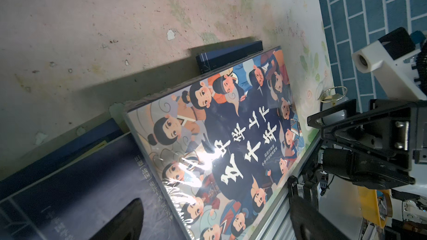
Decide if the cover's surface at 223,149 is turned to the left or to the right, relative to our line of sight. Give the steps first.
Normal (right, down, forward): (0.59, 0.01, -0.81)
Result: Right.

